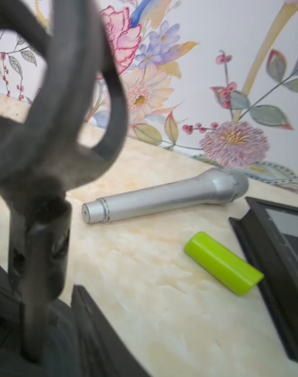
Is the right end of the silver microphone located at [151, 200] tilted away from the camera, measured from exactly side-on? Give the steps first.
Ends: right [247, 179]; left [82, 216]
Axis, left to right (right, down, forward): x=0.80, y=-0.19, z=0.57
Result: yep
